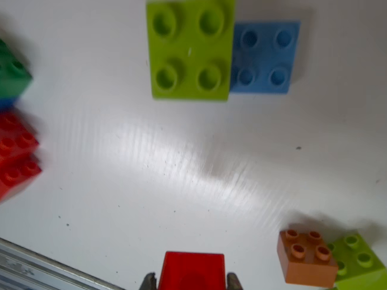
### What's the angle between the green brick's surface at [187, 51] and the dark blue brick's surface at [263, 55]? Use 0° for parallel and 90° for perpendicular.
4 degrees

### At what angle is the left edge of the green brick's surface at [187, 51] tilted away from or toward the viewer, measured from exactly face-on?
4 degrees away

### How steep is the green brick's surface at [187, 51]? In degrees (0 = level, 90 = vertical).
4 degrees

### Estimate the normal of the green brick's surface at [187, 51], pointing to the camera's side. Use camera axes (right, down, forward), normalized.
(-0.04, 0.28, -0.96)

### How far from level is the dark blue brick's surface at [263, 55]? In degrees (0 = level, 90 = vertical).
5 degrees

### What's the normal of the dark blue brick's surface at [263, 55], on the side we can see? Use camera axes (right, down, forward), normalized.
(-0.07, 0.22, -0.97)

